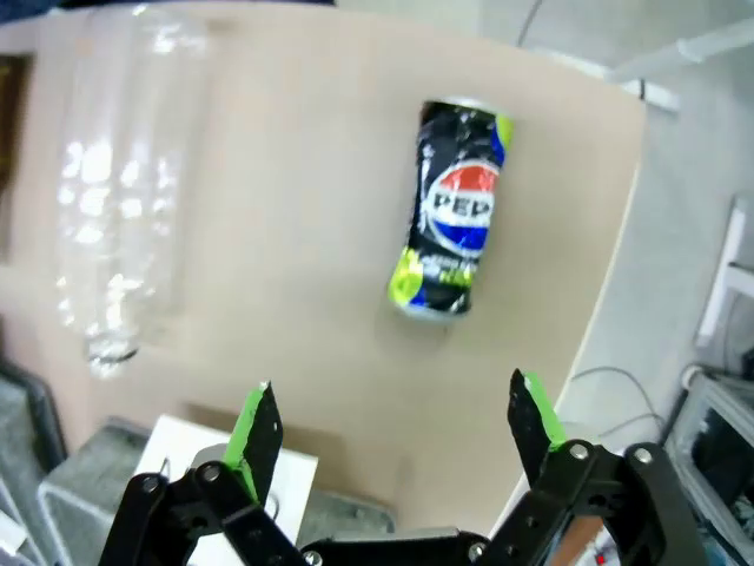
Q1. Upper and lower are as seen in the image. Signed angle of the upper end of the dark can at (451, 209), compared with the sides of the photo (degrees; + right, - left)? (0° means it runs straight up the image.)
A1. 12

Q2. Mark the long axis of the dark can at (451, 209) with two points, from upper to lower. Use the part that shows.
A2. (472, 100) and (426, 318)

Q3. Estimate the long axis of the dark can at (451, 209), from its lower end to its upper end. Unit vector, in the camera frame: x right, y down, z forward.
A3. x=0.19, y=-0.96, z=-0.19

